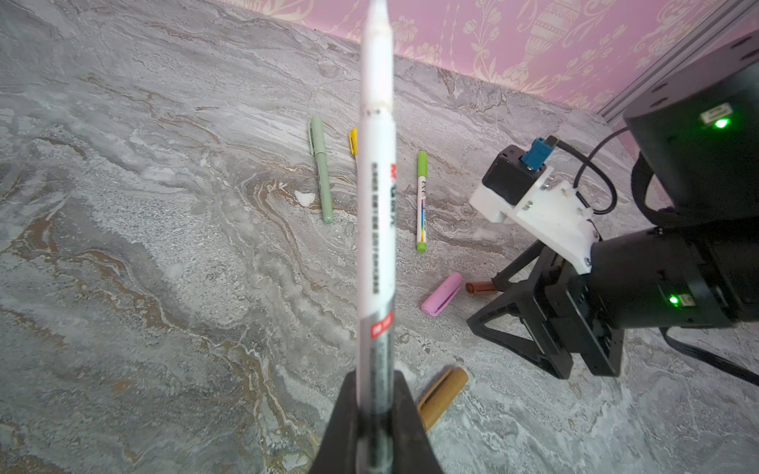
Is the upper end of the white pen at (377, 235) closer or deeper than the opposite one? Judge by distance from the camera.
Closer.
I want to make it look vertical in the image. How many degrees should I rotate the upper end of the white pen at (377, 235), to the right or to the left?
Turn it 1° to the left.
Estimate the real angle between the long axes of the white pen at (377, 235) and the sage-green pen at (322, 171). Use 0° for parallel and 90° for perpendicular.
34°.
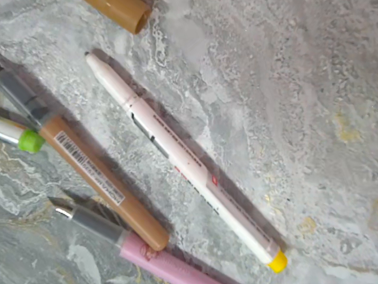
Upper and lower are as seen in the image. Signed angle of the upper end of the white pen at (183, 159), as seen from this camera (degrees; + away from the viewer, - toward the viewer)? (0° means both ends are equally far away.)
-6
